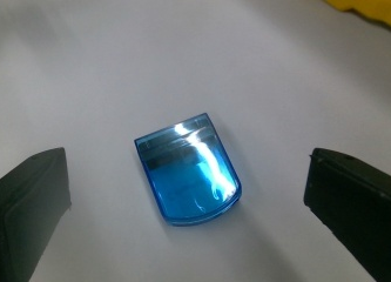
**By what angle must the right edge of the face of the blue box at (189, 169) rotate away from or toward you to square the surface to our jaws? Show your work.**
Normal (right, down, forward): x=-0.03, y=-0.35, z=-0.93
Line between the fingertips: x=0.99, y=0.01, z=0.13
Result: Turn it 9° away from me.

